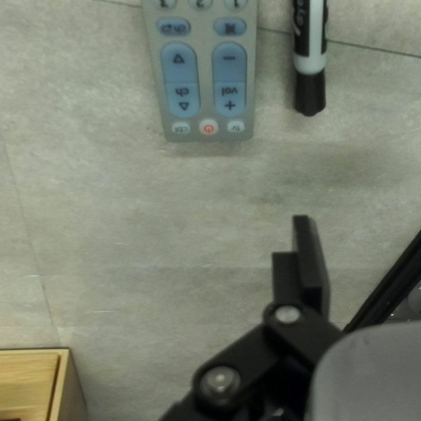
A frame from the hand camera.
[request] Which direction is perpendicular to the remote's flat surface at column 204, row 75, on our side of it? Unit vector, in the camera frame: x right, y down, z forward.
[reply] x=0.01, y=0.79, z=-0.61
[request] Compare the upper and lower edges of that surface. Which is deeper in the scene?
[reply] the lower edge
